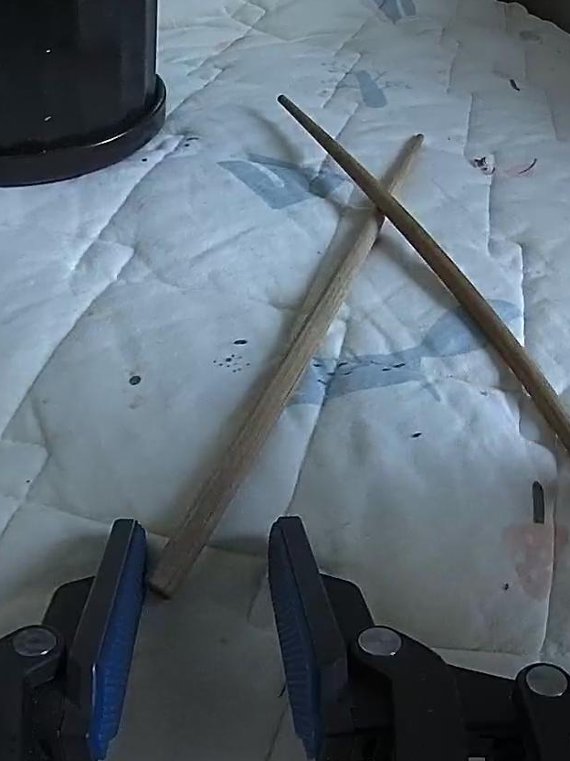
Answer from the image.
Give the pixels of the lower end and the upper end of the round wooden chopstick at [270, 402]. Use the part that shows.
[157, 592] and [376, 210]
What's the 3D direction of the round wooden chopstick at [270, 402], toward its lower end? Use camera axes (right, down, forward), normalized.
(-0.40, 0.70, -0.59)
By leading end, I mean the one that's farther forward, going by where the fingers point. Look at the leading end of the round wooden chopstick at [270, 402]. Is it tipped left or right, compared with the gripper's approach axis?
right
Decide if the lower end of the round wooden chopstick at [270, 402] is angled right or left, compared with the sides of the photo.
left
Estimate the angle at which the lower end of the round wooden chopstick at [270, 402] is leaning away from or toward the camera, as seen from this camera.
toward by 40°
